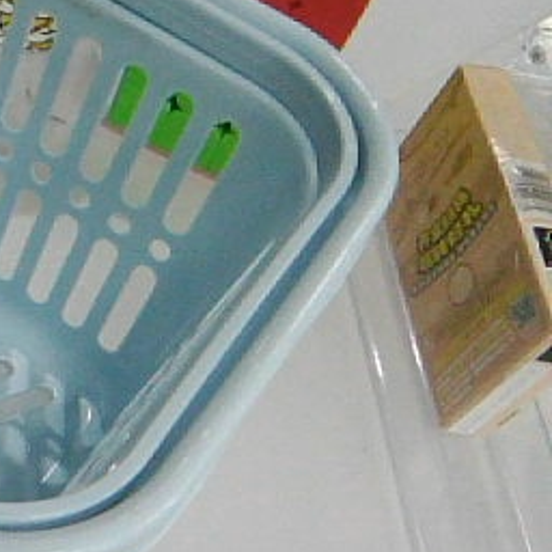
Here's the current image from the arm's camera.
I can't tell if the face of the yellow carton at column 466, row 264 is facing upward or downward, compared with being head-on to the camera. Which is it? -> Up.
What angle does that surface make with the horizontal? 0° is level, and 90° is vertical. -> 90 degrees.
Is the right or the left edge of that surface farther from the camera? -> Left.
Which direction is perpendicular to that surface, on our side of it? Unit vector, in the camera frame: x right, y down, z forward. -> x=-0.90, y=-0.12, z=-0.41
